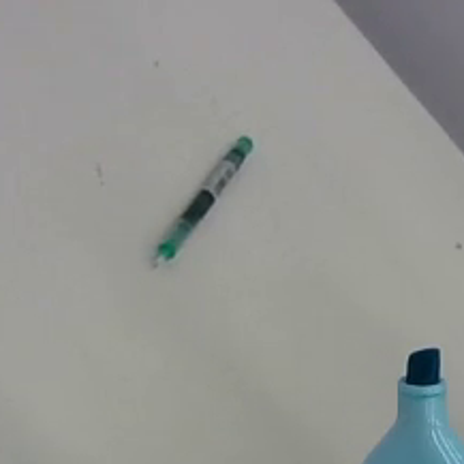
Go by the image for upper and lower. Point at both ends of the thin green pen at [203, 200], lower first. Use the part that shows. [159, 261] and [248, 137]
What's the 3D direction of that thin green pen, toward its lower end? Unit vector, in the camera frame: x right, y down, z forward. [-0.38, 0.56, -0.73]
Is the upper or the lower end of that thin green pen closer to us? lower
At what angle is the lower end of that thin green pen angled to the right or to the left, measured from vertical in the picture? 36° left
